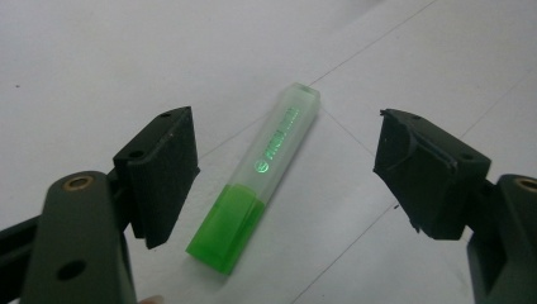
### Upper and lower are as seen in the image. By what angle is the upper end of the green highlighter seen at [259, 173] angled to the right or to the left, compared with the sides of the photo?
30 degrees right

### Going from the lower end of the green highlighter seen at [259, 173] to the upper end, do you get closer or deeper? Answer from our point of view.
deeper

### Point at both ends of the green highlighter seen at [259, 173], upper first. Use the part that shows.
[309, 86] and [207, 264]

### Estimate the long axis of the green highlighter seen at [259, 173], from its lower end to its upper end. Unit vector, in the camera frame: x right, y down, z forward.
(0.46, -0.80, 0.38)

